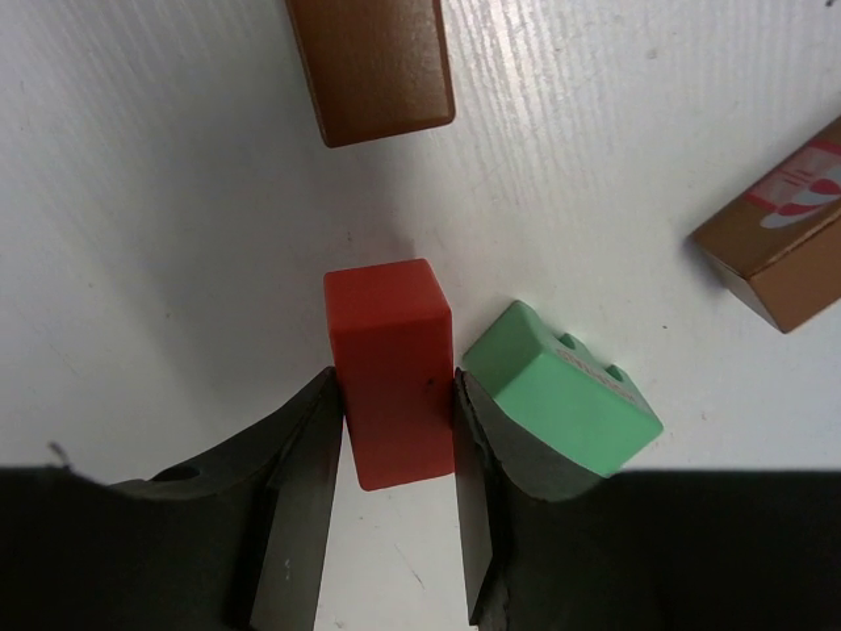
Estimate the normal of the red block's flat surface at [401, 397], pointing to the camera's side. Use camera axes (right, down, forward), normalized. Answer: x=0.14, y=0.52, z=-0.84
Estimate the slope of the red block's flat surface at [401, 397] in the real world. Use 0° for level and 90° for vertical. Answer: 3 degrees.
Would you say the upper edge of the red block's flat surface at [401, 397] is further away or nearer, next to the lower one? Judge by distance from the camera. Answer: Nearer.
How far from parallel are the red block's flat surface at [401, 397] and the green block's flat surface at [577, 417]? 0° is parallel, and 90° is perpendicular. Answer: 4 degrees.
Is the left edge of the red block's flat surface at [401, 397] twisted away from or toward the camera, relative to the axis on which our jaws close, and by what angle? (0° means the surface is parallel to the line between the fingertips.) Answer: Toward by 9 degrees.
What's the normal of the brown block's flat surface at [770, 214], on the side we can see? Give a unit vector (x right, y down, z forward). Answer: x=-0.71, y=-0.57, z=-0.42
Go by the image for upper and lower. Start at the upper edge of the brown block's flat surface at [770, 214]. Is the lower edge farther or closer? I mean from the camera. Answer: Closer.
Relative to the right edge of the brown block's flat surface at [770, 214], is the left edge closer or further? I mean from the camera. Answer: Further.
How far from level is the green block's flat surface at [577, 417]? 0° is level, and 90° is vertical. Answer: 2 degrees.
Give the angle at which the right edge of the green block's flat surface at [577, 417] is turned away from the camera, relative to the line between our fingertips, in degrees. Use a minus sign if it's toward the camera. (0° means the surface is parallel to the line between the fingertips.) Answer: 7
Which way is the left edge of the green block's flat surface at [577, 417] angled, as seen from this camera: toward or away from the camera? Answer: Toward.
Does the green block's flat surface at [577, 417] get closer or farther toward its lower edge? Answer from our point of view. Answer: Farther.
